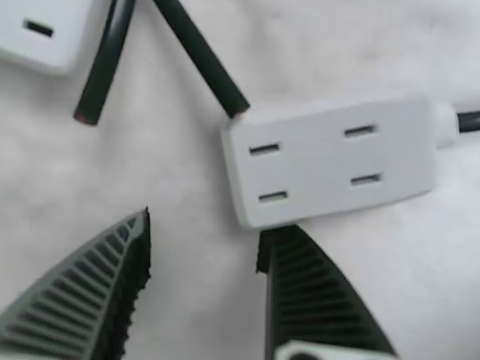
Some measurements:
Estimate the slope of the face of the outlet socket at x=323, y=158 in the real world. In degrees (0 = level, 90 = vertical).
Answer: 3°
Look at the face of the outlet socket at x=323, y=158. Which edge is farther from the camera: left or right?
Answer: the right edge
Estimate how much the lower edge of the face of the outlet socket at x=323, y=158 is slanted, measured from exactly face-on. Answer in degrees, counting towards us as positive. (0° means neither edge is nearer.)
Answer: -22
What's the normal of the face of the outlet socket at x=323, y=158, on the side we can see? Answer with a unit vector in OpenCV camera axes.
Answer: x=0.12, y=0.40, z=-0.91
